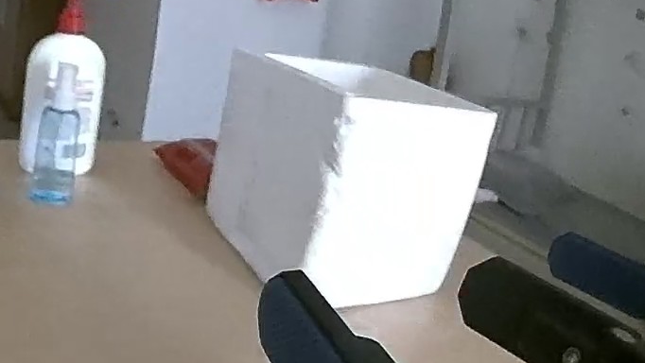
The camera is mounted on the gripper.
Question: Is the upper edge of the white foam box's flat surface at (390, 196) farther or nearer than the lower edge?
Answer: nearer

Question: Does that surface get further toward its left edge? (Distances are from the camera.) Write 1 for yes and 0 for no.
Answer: 0

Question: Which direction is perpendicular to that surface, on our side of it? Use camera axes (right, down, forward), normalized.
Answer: (0.54, 0.38, -0.75)

